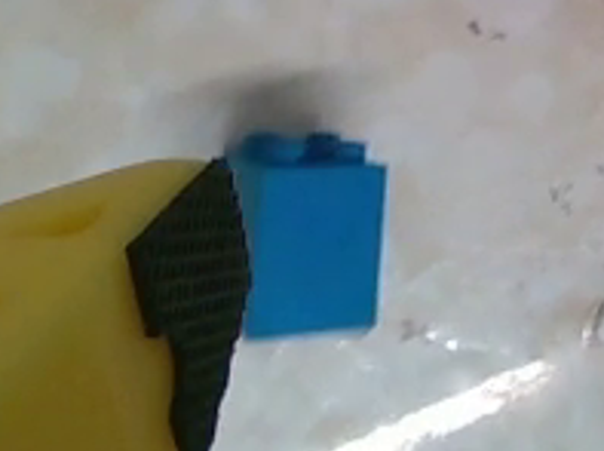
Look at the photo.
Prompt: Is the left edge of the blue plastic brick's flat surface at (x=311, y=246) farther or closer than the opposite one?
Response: closer

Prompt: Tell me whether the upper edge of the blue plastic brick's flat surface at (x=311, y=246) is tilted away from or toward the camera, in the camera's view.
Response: toward

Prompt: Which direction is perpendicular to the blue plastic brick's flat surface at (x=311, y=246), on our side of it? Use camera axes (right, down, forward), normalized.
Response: [0.33, 0.20, -0.92]

